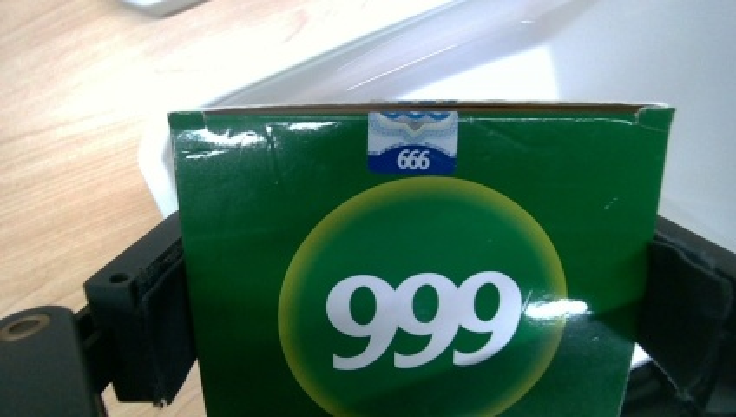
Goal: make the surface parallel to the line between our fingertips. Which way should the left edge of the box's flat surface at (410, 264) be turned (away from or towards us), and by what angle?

Turn it 2 degrees away from us.

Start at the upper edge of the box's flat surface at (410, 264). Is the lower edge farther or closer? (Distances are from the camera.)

Farther.

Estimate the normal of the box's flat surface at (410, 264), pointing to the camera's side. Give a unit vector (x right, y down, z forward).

(0.03, 0.23, -0.97)

